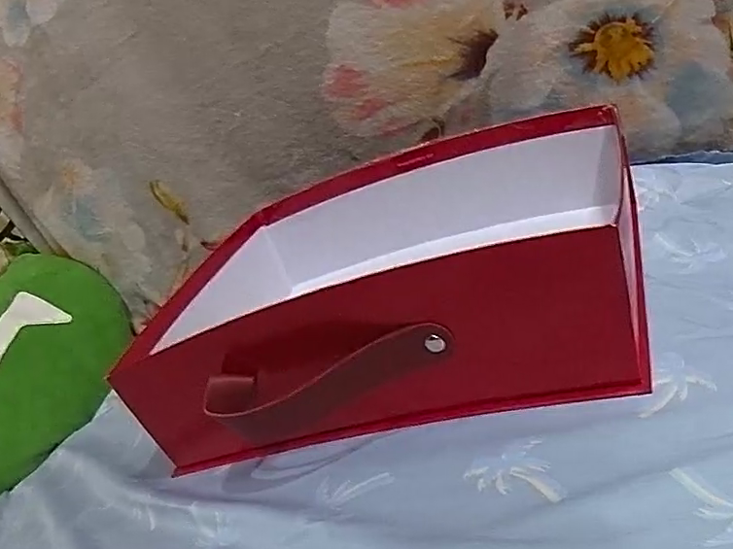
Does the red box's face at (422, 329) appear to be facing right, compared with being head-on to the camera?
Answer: no
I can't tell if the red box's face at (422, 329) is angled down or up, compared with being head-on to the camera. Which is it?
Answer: down
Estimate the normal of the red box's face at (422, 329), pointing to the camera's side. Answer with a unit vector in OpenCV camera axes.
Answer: x=-0.29, y=0.49, z=-0.82
